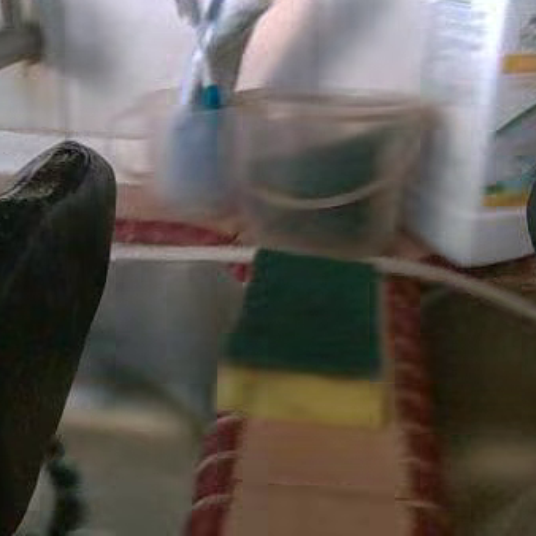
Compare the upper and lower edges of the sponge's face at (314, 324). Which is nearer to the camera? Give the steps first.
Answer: Normal (right, down, forward): [0.01, -0.84, -0.54]
Result: The lower edge.
